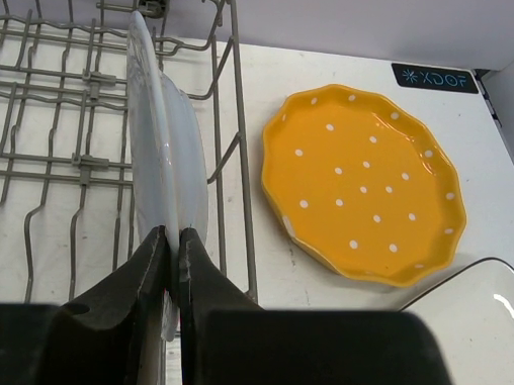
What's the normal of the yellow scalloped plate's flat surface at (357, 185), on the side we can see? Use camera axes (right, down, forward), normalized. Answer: [0.32, -0.41, -0.85]
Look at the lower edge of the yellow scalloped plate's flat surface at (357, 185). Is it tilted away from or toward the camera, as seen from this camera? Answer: Toward the camera
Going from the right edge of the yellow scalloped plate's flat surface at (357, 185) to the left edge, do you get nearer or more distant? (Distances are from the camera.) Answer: Nearer
